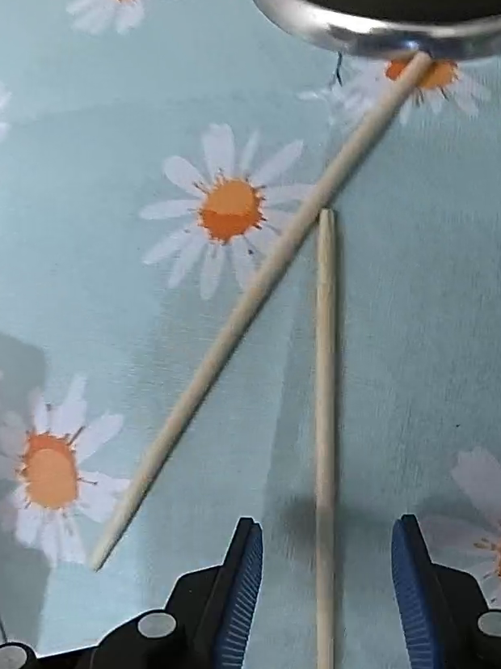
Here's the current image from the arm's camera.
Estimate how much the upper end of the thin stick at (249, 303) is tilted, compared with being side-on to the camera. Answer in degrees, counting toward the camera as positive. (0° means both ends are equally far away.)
2
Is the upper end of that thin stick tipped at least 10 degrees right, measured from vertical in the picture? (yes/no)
yes
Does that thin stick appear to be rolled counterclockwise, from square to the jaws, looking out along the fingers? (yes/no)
no
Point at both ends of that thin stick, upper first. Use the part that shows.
(428, 55) and (96, 570)
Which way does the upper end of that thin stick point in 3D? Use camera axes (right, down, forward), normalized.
(0.53, -0.84, -0.07)
